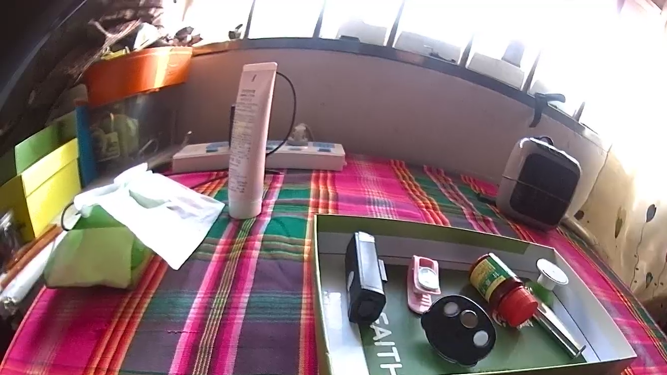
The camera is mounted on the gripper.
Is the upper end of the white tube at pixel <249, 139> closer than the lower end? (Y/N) Y
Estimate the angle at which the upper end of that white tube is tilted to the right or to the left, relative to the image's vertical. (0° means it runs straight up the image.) right by 7°
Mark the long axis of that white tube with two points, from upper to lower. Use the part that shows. <263, 62> and <244, 219>
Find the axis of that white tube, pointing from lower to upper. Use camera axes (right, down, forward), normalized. (0.16, -0.94, -0.31)
